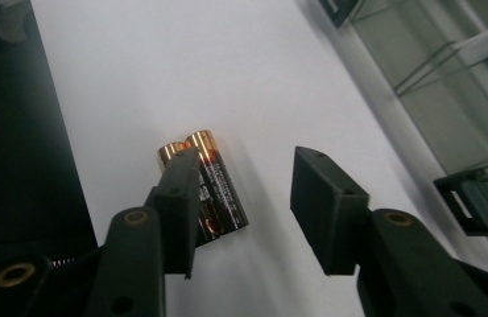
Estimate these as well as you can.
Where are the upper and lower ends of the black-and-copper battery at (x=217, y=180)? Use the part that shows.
(x=199, y=131) and (x=235, y=230)

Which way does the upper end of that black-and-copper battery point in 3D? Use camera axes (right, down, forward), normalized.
(-0.35, -0.91, 0.22)

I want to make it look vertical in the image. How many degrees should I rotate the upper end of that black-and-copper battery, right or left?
turn it 20° right

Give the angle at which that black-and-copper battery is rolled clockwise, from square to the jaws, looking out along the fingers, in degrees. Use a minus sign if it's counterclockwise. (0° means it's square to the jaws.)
-23

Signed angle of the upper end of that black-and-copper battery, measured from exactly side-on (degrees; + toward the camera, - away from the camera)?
-11

